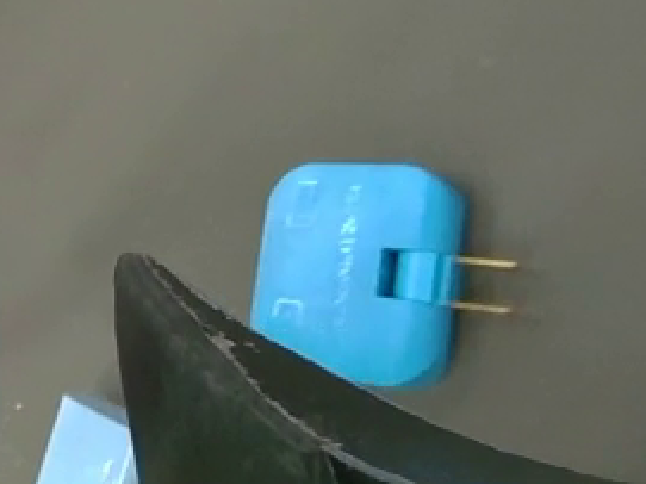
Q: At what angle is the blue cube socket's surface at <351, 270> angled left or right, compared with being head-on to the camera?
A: Left by 24°.
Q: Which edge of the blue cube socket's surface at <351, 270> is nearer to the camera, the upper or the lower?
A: Lower.
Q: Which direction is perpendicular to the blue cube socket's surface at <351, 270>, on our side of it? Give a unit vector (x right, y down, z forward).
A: [-0.42, -0.17, -0.89]
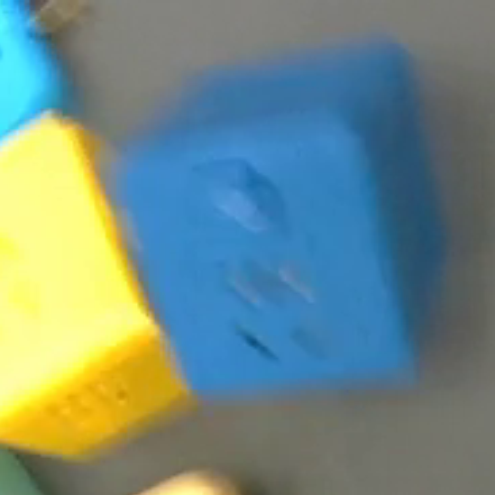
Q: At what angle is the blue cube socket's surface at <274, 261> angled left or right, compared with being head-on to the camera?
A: Left by 14°.
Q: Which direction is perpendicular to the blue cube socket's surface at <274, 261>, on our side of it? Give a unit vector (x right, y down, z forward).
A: [-0.25, 0.39, -0.89]
